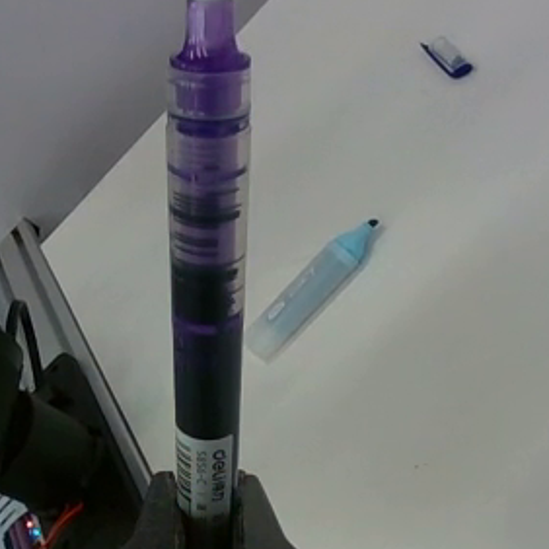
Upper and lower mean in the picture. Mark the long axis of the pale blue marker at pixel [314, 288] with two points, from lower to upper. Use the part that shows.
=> [252, 351] and [377, 222]
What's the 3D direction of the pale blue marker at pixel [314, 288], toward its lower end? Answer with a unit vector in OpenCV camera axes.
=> (-0.69, 0.72, 0.01)
